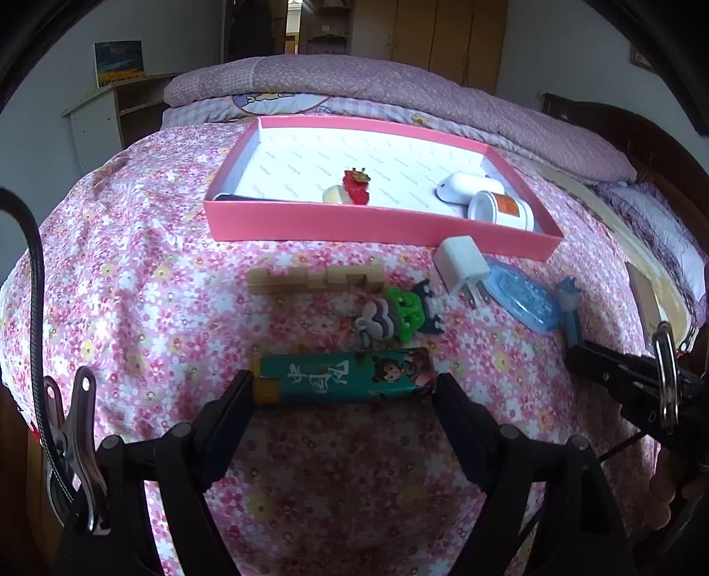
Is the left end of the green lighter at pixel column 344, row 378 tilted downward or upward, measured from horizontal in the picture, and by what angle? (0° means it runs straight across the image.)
3° down

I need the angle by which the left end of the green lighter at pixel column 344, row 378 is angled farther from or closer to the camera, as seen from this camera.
0°

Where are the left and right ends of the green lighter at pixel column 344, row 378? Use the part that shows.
column 253, row 380 and column 435, row 370

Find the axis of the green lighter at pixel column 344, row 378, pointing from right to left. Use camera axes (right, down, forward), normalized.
(-1.00, 0.05, -0.05)

